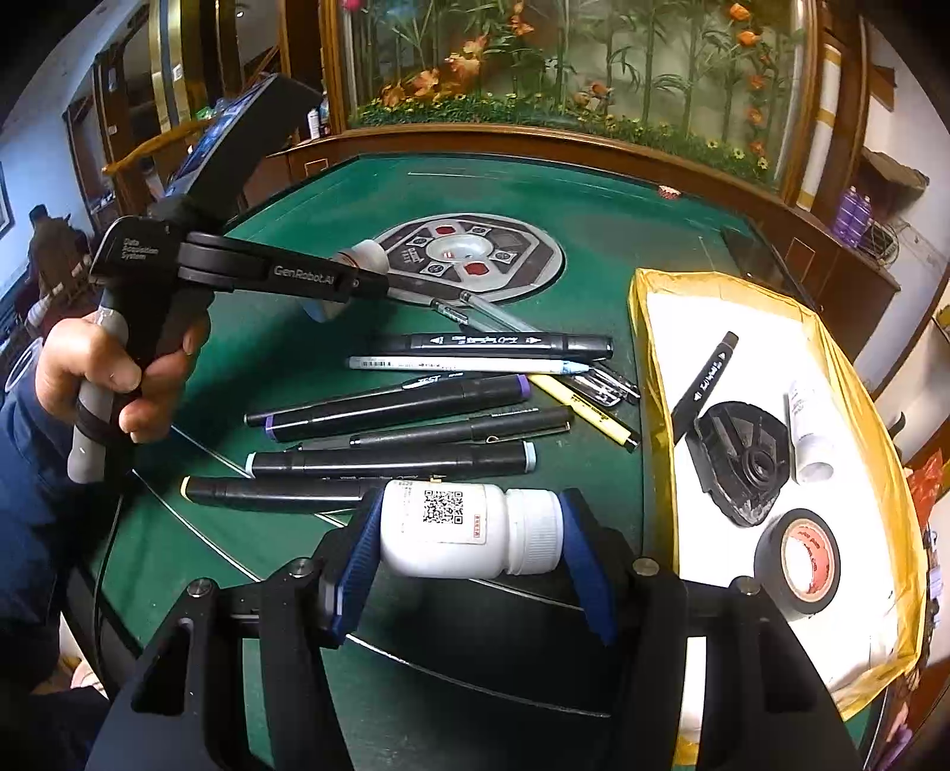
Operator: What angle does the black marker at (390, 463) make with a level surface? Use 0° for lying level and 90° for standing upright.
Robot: 2°
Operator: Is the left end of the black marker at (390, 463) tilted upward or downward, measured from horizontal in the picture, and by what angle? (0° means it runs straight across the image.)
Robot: down by 1°
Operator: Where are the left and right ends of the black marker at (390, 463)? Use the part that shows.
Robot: (245, 463) and (535, 457)
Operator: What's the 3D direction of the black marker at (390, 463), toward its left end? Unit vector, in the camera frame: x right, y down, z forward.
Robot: [-1.00, 0.04, -0.07]
